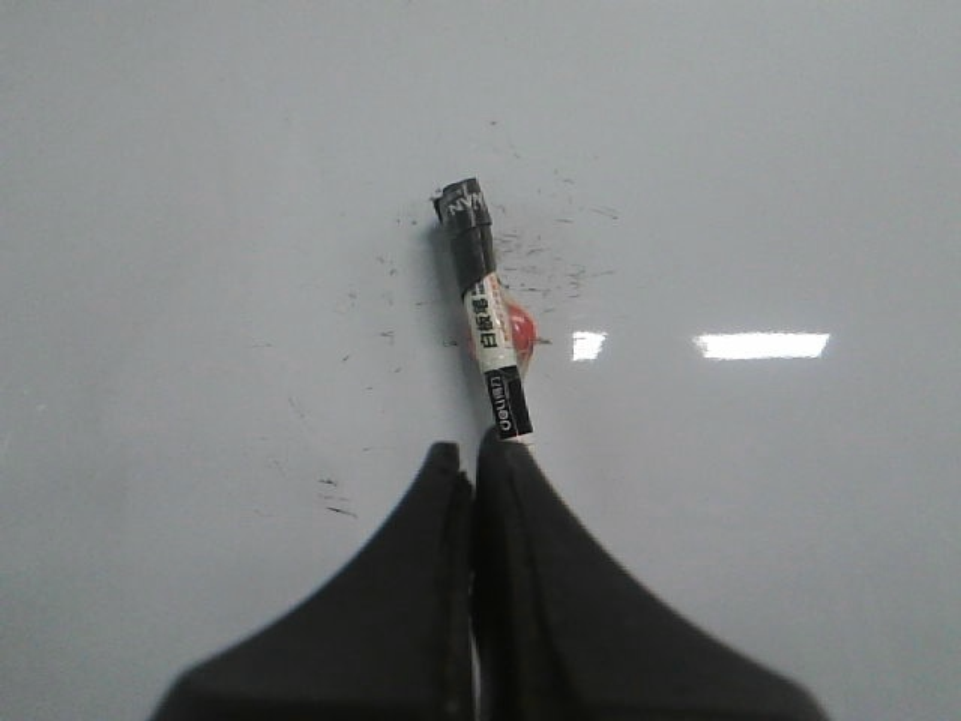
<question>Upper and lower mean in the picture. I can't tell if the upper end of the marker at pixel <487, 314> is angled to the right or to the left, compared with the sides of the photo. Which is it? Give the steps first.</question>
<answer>Ends: upper <455, 182>; lower <519, 445>
Result: Left</answer>
